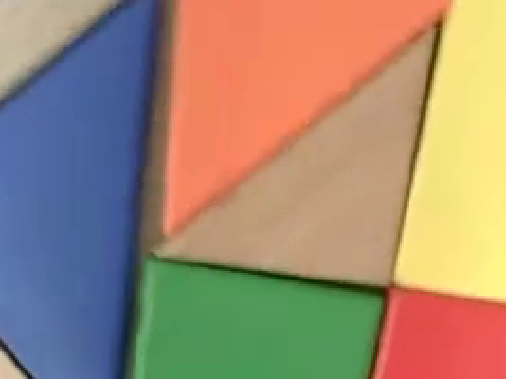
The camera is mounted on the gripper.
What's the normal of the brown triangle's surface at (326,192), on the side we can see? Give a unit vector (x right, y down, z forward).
x=-0.04, y=0.10, z=-0.99
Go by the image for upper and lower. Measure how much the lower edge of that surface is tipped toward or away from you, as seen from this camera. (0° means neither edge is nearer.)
Away by 6°
